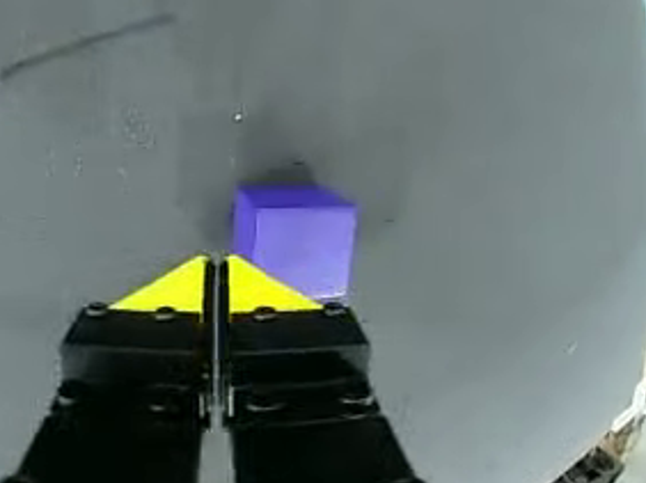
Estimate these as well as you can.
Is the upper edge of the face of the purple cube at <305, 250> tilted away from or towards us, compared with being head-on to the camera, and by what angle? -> Towards by 21 deg.
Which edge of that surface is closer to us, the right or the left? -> Left.
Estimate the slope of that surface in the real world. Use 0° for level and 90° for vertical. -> 1 deg.
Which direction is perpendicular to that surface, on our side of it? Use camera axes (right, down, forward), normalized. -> x=0.34, y=0.32, z=-0.89
